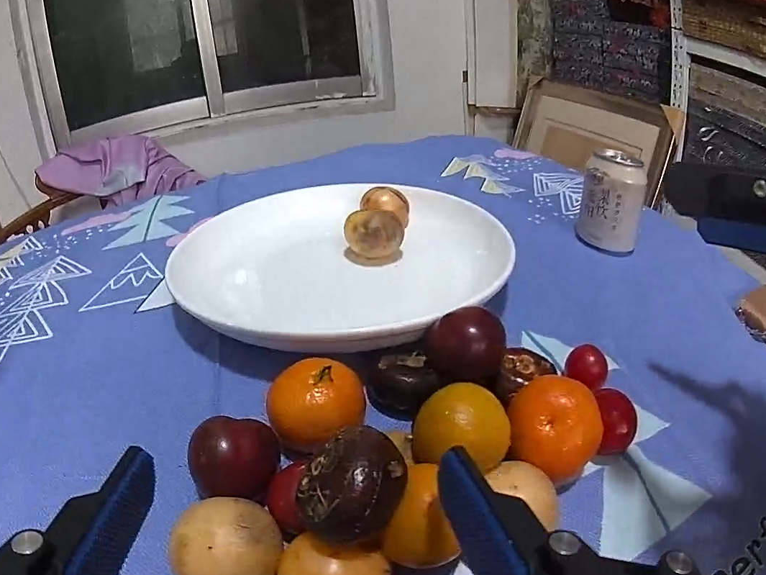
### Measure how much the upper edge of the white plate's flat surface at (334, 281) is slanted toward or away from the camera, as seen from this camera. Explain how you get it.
Normal (right, down, forward): (0.00, -0.86, -0.51)
Result: 60° away

